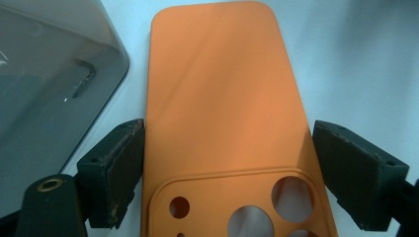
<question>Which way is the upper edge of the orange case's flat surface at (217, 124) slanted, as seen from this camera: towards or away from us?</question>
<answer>Away.</answer>
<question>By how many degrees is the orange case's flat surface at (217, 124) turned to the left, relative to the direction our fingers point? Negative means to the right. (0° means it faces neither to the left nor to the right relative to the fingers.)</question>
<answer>2</answer>
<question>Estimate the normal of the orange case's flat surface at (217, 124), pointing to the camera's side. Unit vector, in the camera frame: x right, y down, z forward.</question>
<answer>[-0.02, -0.44, -0.90]</answer>
